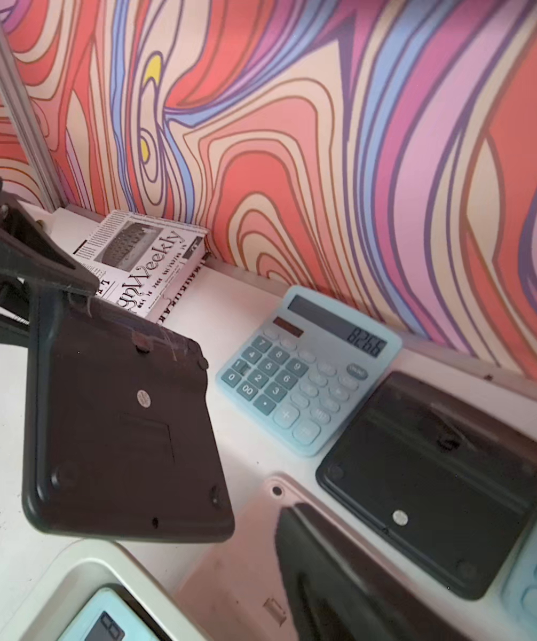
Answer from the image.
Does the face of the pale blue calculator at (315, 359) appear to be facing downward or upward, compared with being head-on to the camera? Up
